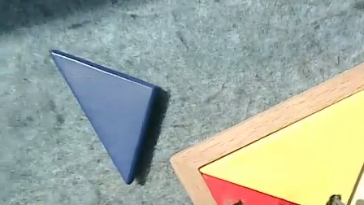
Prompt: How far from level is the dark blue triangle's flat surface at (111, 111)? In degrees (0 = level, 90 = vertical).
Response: 0°

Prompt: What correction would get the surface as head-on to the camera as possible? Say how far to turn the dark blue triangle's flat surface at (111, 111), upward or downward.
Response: turn it up by 6°

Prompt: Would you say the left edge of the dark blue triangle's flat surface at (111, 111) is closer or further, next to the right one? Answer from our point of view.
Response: further

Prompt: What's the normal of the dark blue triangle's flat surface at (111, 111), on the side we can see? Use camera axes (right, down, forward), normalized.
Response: [-0.23, 0.06, -0.97]

